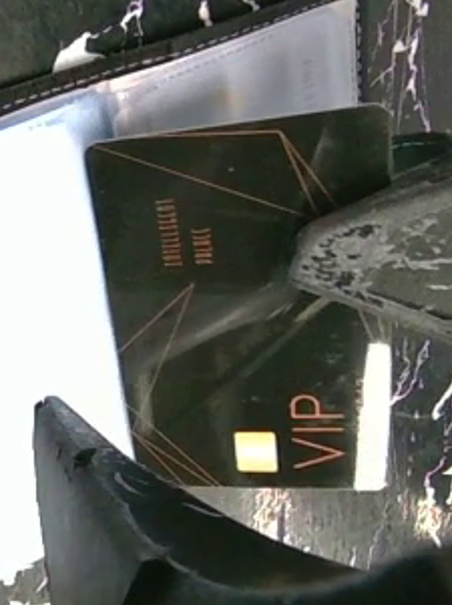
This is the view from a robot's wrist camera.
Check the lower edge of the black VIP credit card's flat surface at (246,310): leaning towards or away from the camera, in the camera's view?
away
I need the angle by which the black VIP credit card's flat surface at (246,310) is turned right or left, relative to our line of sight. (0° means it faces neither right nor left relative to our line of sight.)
0 deg
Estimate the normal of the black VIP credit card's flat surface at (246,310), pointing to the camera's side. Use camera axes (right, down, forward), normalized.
[-0.02, 0.45, -0.89]
